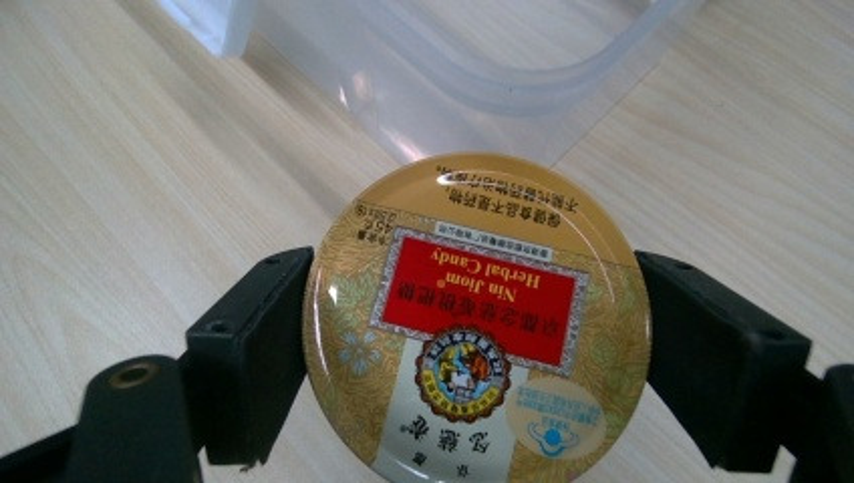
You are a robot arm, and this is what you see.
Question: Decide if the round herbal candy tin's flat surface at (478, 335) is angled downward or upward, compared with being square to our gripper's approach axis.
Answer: upward

